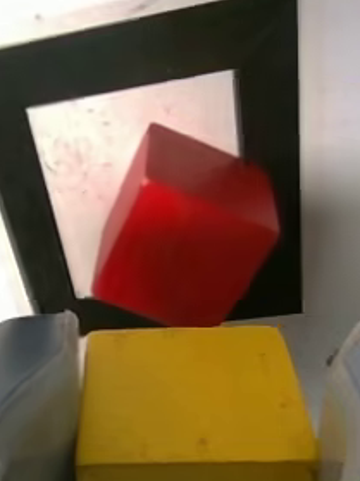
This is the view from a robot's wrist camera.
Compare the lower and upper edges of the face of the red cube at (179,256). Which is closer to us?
The upper edge.
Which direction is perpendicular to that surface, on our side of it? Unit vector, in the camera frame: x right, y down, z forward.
(0.00, 0.52, -0.85)
